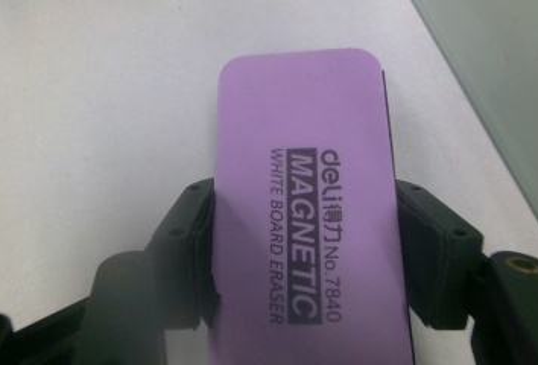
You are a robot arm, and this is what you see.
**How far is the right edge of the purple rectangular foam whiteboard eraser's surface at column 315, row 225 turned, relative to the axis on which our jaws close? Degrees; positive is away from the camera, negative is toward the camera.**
-5

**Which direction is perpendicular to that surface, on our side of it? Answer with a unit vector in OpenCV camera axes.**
x=-0.09, y=-0.26, z=-0.96

